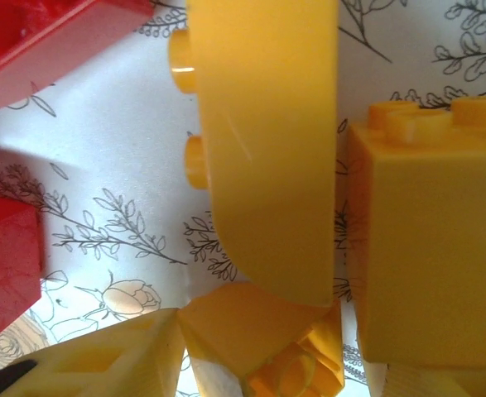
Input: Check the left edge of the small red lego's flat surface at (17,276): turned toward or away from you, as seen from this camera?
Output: toward
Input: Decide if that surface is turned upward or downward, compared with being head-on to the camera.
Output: down
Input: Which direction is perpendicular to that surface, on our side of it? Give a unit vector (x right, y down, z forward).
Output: (0.97, 0.22, -0.08)
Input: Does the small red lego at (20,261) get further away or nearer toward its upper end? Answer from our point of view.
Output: nearer
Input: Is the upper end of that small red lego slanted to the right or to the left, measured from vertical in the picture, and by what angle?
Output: 1 degree left
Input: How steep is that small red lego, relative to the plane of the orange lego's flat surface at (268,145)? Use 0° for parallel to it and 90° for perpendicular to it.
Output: 8 degrees
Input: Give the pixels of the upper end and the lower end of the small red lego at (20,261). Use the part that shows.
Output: (19,198) and (20,326)
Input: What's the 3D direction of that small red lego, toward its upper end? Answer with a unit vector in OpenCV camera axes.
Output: (0.16, -0.95, -0.26)
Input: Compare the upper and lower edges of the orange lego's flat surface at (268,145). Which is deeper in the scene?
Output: lower
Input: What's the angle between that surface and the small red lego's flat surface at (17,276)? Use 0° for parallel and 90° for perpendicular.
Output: 89 degrees
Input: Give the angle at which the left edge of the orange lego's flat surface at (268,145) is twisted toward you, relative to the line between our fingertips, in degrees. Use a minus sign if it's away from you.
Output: -7
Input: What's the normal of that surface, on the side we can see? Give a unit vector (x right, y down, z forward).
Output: (-0.19, 0.37, -0.91)
